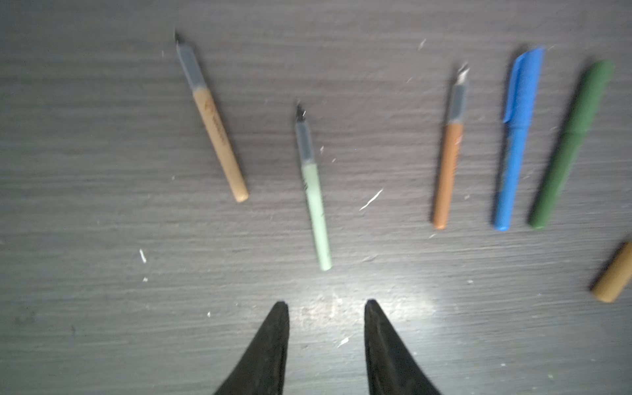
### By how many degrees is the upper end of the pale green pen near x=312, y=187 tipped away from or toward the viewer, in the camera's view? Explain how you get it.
Ends: upper x=297, y=103; lower x=327, y=270
Axis, lower to upper (right, down, forward): x=-0.19, y=-0.98, z=-0.11
Result: 5° toward.

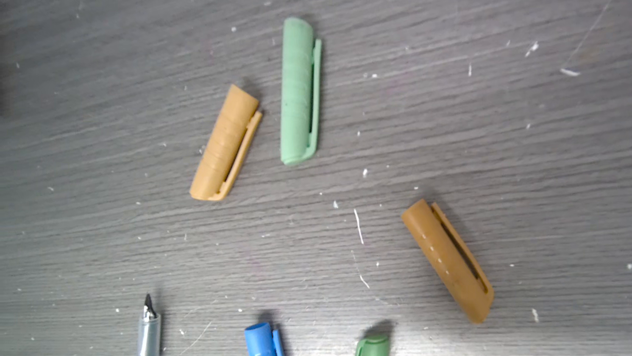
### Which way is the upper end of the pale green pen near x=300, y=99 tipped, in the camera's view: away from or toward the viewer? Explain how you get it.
Ends: upper x=303, y=19; lower x=297, y=166
Axis, lower to upper (right, down, forward): x=0.08, y=-0.99, z=0.08
Result: Away.

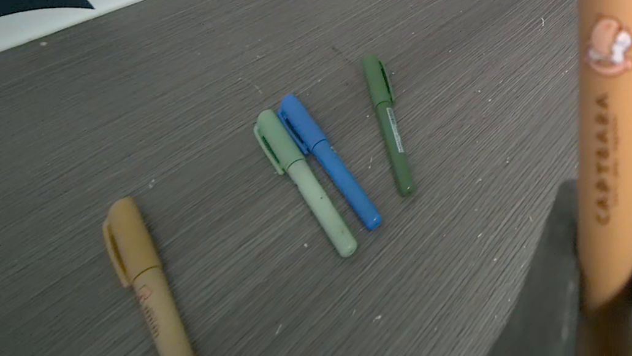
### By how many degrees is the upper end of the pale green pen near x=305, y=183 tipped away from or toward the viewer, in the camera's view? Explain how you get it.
Ends: upper x=257, y=114; lower x=353, y=252
Axis, lower to upper (right, down, forward): x=-0.49, y=-0.65, z=0.58
Result: 37° away.

